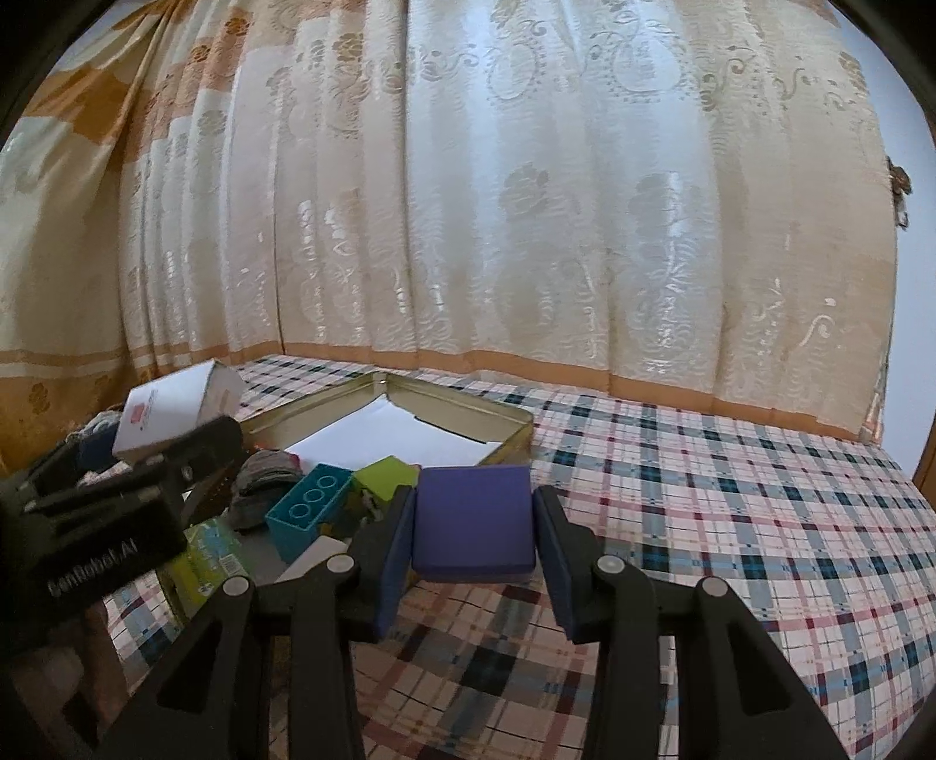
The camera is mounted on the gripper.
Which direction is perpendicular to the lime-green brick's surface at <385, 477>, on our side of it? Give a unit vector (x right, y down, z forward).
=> x=-0.04, y=-0.94, z=-0.35
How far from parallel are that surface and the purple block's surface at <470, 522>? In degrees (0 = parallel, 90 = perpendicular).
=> 24 degrees
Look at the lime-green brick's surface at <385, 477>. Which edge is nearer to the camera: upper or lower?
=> lower
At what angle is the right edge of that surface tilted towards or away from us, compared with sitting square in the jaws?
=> 2 degrees towards
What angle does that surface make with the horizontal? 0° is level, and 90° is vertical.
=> 3 degrees
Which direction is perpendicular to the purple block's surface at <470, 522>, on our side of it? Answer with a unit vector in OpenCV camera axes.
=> x=-0.08, y=-0.71, z=-0.70
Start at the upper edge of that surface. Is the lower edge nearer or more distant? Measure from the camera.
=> nearer
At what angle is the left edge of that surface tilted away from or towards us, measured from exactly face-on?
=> 4 degrees away
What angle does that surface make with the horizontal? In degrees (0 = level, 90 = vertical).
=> 25 degrees
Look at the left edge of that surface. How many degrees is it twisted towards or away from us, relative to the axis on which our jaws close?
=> 4 degrees away
